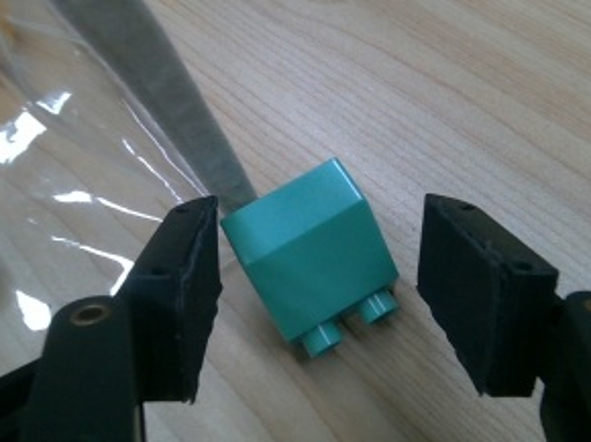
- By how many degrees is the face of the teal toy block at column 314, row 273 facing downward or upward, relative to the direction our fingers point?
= 0°.
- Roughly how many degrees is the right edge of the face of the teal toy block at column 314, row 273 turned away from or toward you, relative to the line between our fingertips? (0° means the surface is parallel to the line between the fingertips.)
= 12° away from me.
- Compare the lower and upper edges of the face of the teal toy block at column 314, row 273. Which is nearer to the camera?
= The upper edge.
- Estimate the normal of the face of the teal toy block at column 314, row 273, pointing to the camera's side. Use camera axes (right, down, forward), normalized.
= x=0.24, y=0.34, z=-0.91
